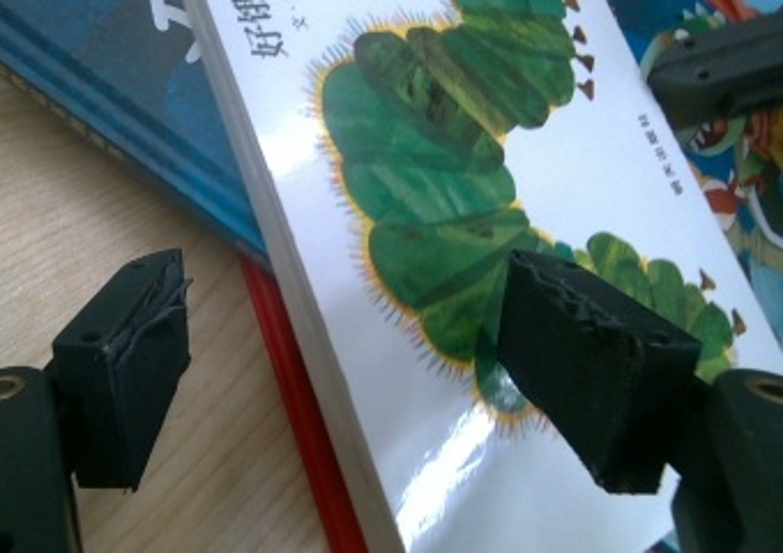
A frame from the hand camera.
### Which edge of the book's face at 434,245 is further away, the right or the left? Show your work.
Normal (right, down, forward): x=0.49, y=-0.24, z=-0.84
Result: Right.

